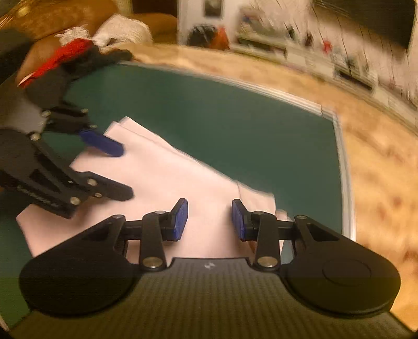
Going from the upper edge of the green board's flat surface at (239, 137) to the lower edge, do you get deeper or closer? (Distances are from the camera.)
closer
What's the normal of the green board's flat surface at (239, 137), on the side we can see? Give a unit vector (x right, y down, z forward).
x=0.04, y=-0.66, z=-0.75
